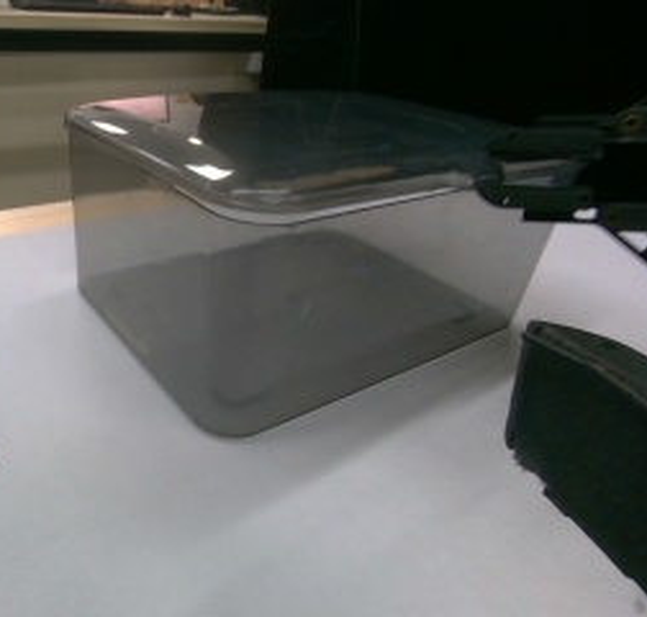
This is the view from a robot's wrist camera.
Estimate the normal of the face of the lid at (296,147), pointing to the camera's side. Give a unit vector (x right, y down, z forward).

(0.19, -0.85, -0.49)

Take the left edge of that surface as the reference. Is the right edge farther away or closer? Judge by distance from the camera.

farther away

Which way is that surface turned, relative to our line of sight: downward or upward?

up

